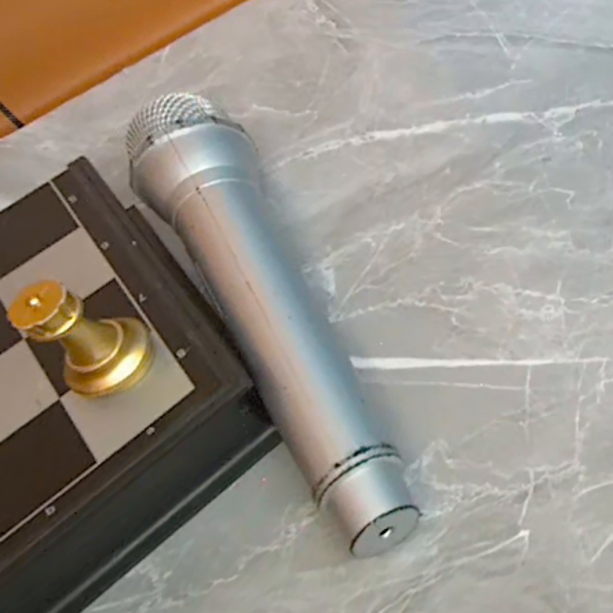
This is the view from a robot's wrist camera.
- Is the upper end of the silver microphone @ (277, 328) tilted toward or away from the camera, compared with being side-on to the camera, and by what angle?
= Away by 40 degrees
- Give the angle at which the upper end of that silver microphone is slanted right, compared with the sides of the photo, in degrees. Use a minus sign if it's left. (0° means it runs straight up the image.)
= -27
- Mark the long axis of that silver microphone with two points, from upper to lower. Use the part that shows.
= (160, 97) and (389, 548)
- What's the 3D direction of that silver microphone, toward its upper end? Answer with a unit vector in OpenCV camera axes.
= [-0.37, -0.70, 0.61]
